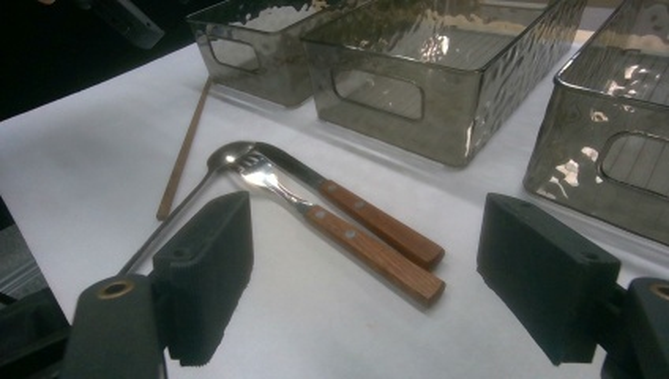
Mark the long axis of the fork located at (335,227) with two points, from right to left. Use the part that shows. (437,298) and (237,158)
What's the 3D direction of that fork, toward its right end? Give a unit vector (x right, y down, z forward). x=0.67, y=0.40, z=-0.62
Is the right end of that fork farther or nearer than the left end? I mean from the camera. nearer
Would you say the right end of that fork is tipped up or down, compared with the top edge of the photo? down
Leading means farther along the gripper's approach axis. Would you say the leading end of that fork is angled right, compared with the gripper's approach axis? no
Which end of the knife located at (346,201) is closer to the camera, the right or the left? right
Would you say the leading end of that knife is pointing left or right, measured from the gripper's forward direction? left
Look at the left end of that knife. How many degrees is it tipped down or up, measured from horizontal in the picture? up by 33°
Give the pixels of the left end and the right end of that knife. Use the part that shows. (256,141) and (439,262)
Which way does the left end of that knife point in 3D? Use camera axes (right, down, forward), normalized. x=-0.65, y=-0.42, z=0.63
